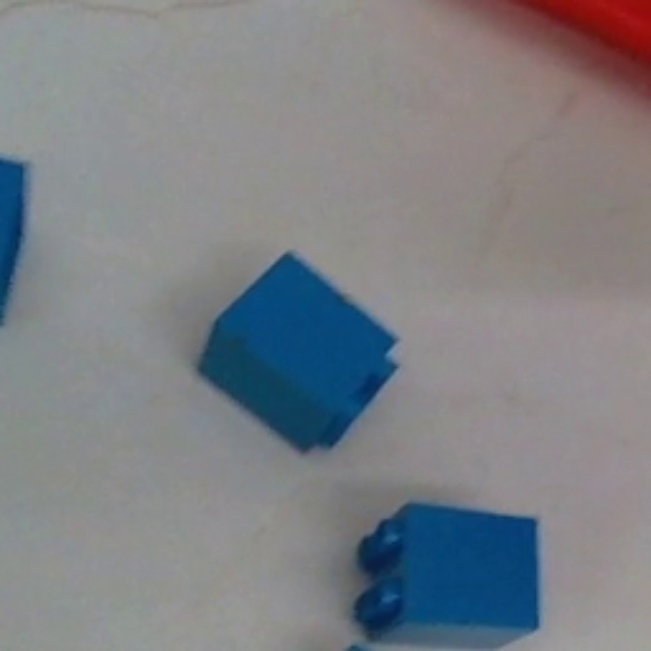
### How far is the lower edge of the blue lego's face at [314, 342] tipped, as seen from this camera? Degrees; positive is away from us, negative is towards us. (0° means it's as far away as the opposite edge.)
-25

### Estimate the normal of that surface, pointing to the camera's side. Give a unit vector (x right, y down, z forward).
[0.25, -0.43, -0.87]

